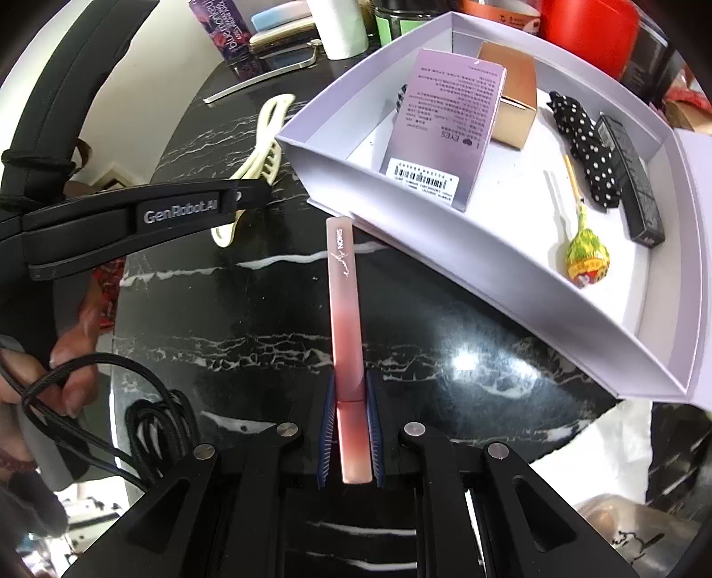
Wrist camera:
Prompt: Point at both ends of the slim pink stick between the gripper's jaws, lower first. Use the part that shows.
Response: 356,483 and 339,217

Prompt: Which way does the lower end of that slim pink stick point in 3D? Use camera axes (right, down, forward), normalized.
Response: [0.07, 0.96, -0.28]

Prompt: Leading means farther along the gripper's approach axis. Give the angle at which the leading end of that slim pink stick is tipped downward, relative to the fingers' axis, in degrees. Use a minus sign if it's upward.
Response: -61

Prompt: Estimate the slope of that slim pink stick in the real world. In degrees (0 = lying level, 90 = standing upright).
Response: 0°

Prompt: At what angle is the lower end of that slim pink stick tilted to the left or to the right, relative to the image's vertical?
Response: to the right by 4°

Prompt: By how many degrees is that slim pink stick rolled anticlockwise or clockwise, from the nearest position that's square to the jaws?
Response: anticlockwise by 4°

